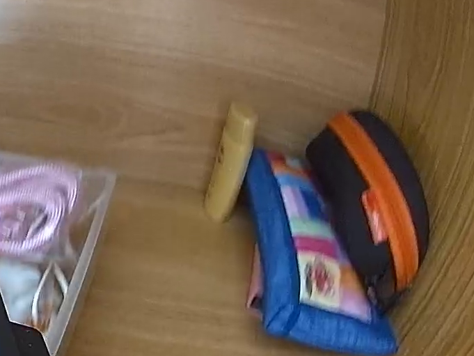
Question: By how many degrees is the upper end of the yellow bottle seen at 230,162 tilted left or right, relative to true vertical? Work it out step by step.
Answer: Ends: upper 243,104; lower 214,220
Axis, lower to upper (right, down, forward): [0.27, -0.85, -0.46]
Up: [0.30, -0.84, -0.46]
Result: 2° left

